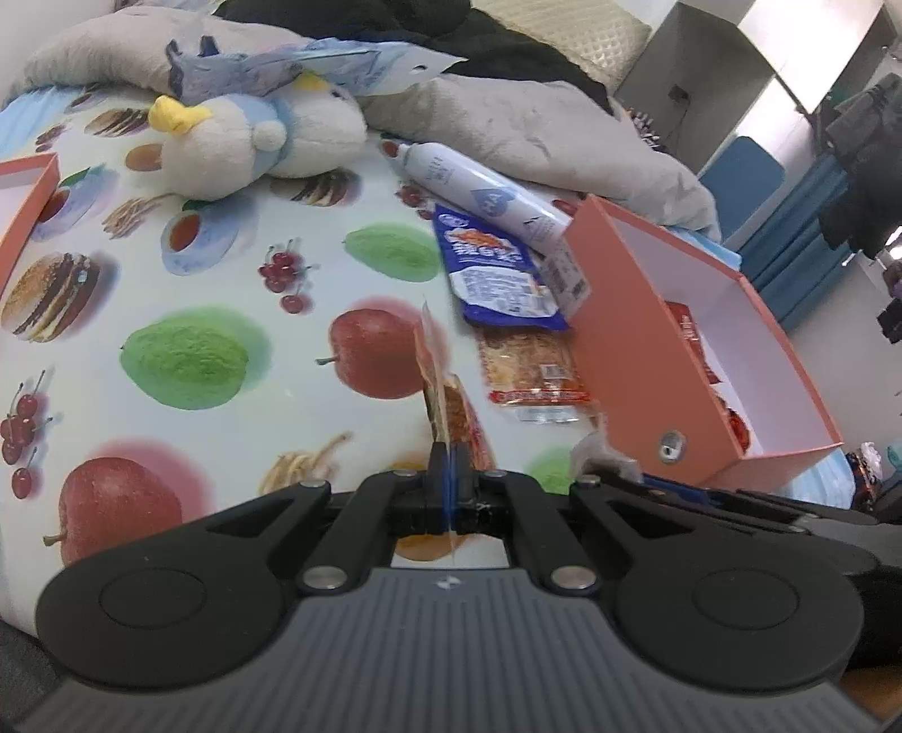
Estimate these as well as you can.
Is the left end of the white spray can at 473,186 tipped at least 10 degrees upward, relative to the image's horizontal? Yes.
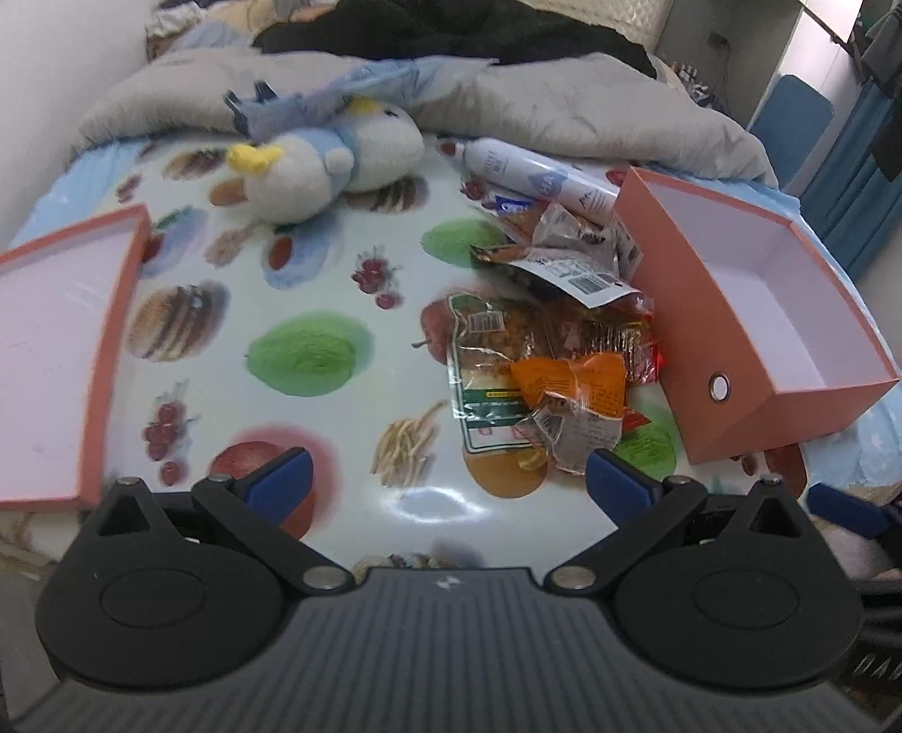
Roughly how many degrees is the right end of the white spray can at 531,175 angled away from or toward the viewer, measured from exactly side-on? Toward by 7 degrees.
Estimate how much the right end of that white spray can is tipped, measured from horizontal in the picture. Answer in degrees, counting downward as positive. 20
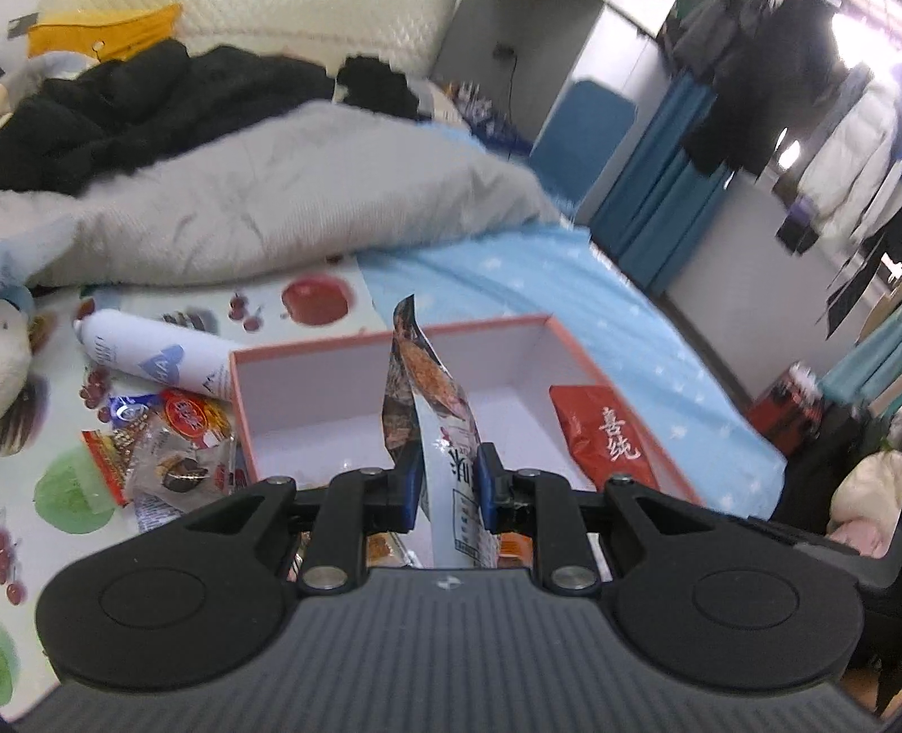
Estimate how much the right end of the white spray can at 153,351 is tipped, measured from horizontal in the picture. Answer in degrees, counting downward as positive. 18
